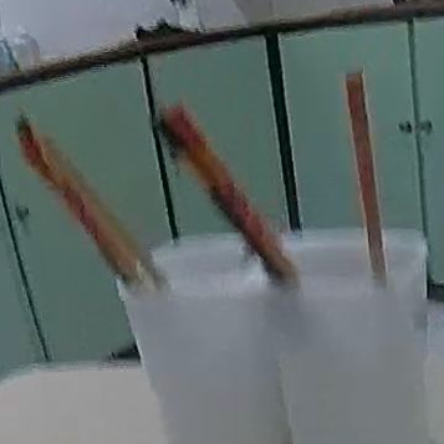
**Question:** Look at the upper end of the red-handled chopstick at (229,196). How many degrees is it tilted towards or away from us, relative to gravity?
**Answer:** towards by 17 degrees

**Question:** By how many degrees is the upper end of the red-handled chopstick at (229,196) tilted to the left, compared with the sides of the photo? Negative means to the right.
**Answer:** 36

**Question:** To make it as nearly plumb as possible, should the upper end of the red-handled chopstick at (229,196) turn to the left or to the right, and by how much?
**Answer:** turn it right by 25 degrees

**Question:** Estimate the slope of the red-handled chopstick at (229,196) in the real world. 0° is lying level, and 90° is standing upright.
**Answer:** 61 degrees

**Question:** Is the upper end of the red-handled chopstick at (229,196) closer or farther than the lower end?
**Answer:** closer

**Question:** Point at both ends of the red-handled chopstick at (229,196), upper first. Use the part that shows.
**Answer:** (165,109) and (293,285)

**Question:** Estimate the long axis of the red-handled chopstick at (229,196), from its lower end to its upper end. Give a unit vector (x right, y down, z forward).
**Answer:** (-0.54, -0.72, -0.44)

